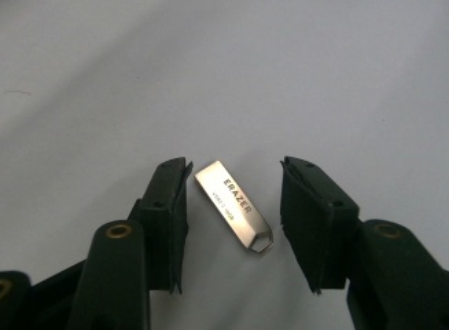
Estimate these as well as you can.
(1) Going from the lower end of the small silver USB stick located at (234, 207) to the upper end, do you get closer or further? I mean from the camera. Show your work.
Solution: Ends: upper (205, 166); lower (266, 249)
Axis, lower to upper (right, down, forward): [-0.58, -0.76, 0.29]
Result: Further.
